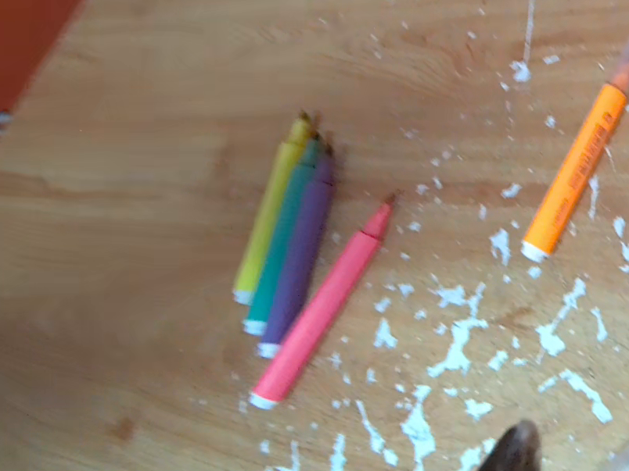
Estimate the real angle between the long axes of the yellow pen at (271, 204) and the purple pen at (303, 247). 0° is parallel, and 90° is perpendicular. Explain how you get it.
Ends: upper (302, 112); lower (237, 304)
Axis, lower to upper (right, down, forward): (0.22, -0.94, 0.25)
Other ends: upper (333, 147); lower (271, 357)
Other axis, lower to upper: (0.21, -0.94, 0.26)
Result: 0 degrees
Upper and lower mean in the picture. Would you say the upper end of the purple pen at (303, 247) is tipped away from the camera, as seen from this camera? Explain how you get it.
Ends: upper (333, 147); lower (271, 357)
Axis, lower to upper (right, down, forward): (0.21, -0.94, 0.26)
Result: Yes
